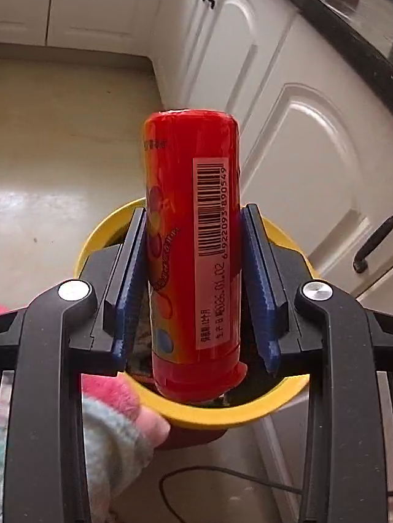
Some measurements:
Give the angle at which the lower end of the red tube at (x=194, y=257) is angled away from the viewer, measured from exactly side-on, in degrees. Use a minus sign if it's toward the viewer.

15

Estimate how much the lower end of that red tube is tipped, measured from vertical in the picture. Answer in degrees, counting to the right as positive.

1

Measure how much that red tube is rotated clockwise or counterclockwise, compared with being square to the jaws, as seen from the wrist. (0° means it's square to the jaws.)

2° counterclockwise

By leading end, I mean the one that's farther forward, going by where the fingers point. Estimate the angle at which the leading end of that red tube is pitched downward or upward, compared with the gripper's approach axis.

68° upward

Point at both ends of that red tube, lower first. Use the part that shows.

(x=197, y=402) and (x=191, y=110)

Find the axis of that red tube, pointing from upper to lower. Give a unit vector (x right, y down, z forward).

[0.02, 0.97, 0.23]

